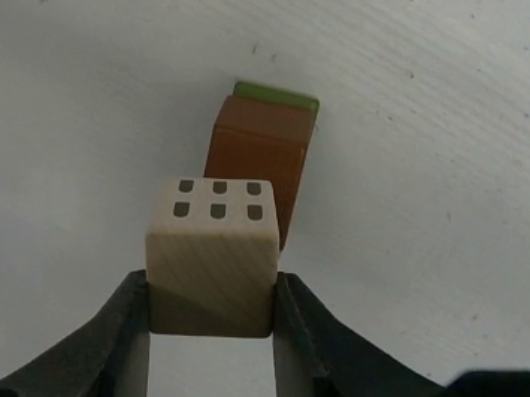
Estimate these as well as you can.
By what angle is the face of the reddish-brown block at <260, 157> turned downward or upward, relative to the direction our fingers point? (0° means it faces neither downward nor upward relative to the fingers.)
34° upward
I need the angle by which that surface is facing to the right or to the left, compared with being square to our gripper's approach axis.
8° to the left
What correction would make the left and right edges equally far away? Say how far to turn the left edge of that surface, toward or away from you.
turn it 3° toward me
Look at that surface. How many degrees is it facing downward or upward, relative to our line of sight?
12° downward
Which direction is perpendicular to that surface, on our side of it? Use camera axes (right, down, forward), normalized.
x=-0.05, y=0.27, z=-0.96
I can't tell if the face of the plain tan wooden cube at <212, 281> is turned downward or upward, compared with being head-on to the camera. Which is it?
downward
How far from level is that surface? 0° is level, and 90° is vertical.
12°
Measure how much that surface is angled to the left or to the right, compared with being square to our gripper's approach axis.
1° to the left
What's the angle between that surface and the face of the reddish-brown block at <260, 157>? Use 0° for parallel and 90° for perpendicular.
7°
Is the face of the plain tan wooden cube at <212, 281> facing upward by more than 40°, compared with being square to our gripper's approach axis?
nope
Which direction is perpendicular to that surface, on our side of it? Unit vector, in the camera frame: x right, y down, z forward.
x=0.05, y=0.35, z=-0.93
